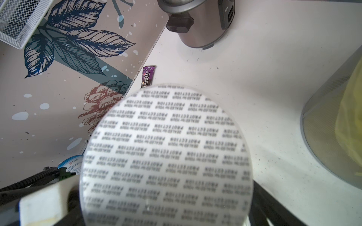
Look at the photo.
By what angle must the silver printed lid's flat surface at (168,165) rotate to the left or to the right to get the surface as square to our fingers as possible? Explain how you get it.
Normal (right, down, forward): [-0.06, -0.23, -0.97]
Fingers: [0.00, -0.46, 0.89]
Result: turn it right by 5°
